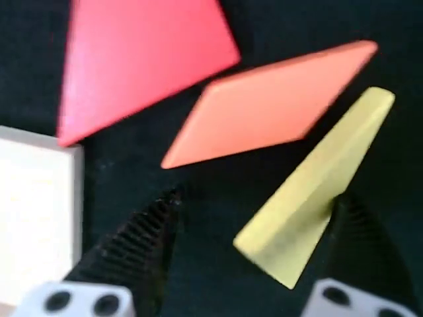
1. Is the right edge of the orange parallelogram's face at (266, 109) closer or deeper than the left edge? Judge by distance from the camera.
Deeper.
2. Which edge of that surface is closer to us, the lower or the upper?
Upper.
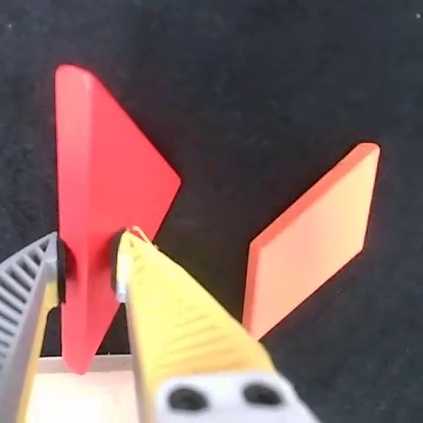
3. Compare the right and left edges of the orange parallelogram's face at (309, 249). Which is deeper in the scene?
Right.
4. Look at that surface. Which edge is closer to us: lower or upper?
Upper.
